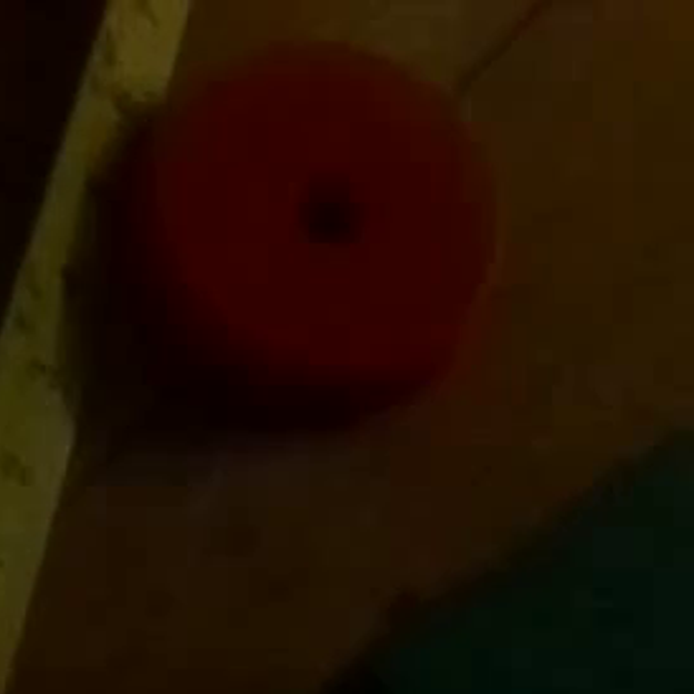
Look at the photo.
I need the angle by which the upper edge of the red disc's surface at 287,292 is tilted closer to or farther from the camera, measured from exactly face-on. farther by 29°
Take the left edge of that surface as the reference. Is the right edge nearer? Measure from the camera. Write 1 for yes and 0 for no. 0
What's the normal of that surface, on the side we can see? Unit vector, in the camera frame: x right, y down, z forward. (0.22, -0.45, -0.86)
